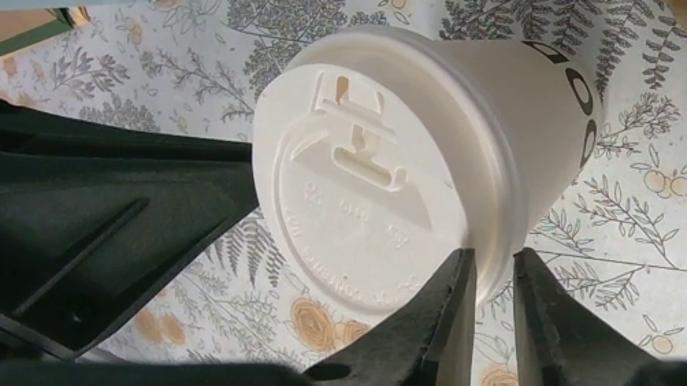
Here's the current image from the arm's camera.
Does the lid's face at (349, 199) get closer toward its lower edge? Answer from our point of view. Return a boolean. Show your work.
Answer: Normal (right, down, forward): (-0.59, 0.35, -0.73)
Result: False
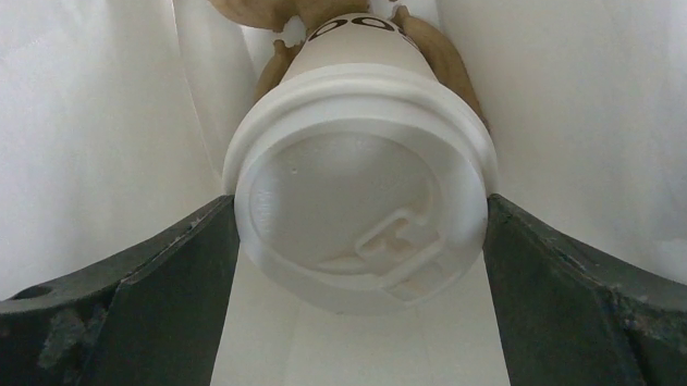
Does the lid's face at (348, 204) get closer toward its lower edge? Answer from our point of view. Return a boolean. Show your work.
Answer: Normal (right, down, forward): (-0.06, 0.51, -0.86)
Result: False
